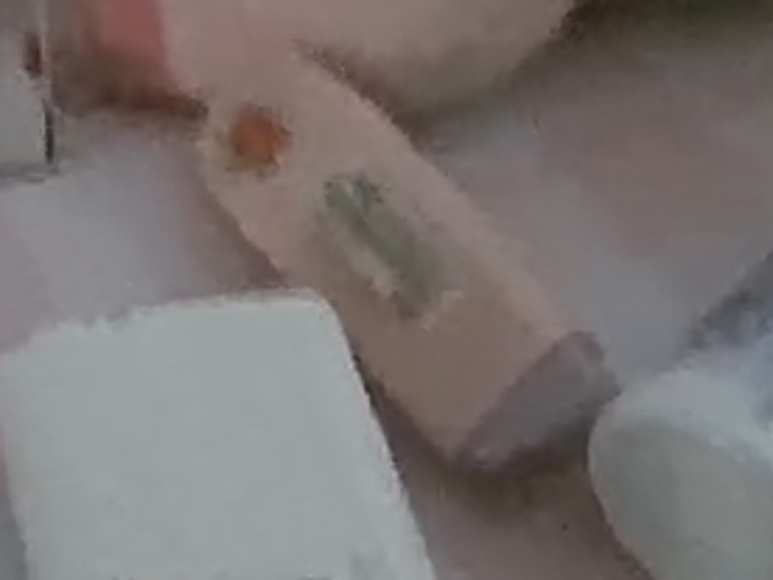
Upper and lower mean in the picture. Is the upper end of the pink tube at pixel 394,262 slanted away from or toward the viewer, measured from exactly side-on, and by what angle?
away by 33 degrees
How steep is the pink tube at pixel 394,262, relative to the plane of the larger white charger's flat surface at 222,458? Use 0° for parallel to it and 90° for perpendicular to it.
1 degree
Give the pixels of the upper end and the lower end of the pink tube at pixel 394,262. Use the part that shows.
225,72 and 562,453
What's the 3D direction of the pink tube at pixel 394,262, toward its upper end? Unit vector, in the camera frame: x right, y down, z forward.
(-0.56, -0.64, 0.53)
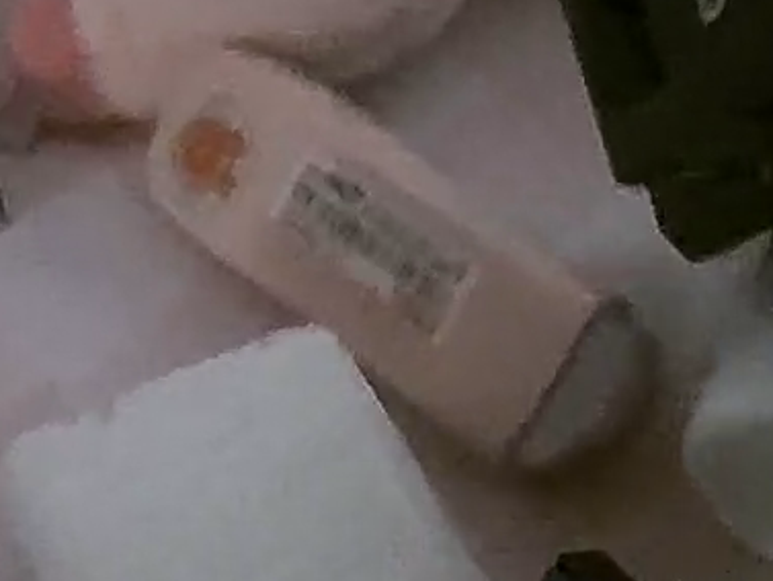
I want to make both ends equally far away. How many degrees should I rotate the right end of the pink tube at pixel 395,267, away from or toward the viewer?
turn it away from the viewer by 29 degrees
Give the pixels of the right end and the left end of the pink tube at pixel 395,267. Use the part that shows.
618,442 and 171,92
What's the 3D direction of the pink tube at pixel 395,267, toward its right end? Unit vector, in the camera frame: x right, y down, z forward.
(0.69, 0.55, -0.47)
